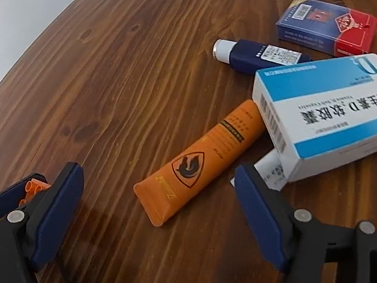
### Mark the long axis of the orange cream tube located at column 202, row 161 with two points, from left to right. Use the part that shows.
column 142, row 212 and column 258, row 107

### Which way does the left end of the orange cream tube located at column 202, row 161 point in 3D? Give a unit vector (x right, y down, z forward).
(-0.74, 0.67, 0.02)

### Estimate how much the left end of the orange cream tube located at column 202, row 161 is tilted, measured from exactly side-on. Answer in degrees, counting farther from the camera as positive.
2

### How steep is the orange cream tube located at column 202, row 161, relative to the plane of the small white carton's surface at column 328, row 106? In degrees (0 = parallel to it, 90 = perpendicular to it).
20 degrees

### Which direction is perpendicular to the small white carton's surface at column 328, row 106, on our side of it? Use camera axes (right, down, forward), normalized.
(-0.07, -0.56, -0.83)

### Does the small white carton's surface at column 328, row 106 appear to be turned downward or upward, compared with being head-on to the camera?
Up

